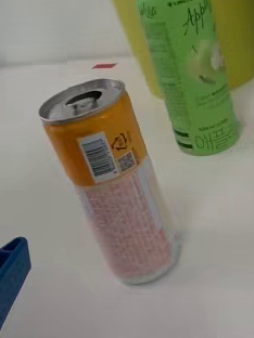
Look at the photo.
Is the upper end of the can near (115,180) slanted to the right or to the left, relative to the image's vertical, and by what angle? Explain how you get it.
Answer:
Ends: upper (76,85); lower (155,279)
Result: Left by 22°
